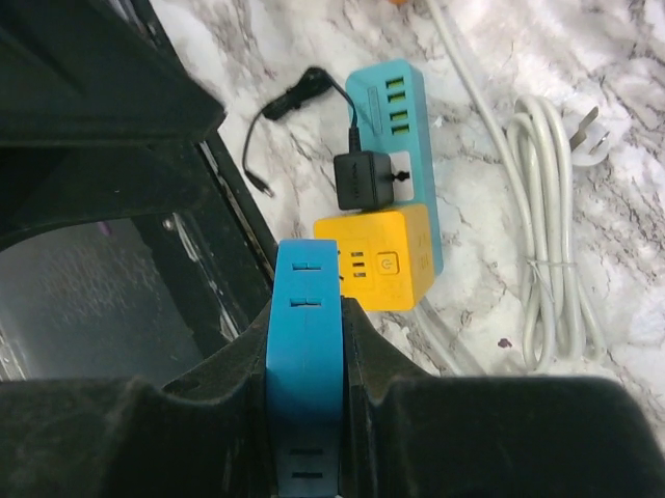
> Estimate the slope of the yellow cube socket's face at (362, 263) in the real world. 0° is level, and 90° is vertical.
0°
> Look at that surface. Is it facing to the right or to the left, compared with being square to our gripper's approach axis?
left
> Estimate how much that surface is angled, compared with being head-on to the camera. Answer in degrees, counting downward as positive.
13
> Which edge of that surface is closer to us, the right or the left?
right
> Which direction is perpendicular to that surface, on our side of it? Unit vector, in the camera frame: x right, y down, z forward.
x=-0.43, y=0.18, z=-0.88
